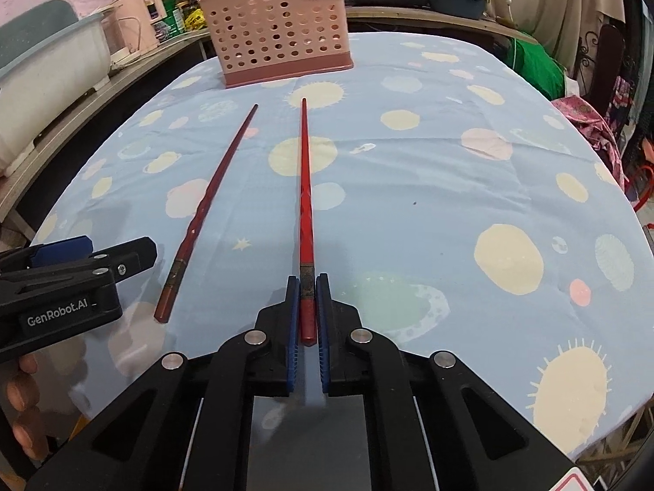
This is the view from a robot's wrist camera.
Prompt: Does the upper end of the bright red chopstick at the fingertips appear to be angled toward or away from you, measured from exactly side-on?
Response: away from me

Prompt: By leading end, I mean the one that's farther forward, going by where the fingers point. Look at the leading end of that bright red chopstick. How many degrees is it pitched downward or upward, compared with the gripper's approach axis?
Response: 33° upward

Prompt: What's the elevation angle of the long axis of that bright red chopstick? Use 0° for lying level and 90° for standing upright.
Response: 1°

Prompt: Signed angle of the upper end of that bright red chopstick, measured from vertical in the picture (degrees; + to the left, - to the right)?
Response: 1

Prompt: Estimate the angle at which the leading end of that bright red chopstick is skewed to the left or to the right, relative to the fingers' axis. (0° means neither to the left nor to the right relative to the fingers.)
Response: 2° to the left

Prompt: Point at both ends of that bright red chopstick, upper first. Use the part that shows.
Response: <303, 98> and <308, 346>

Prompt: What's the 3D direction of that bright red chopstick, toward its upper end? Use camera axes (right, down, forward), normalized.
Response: (-0.06, -0.81, 0.59)

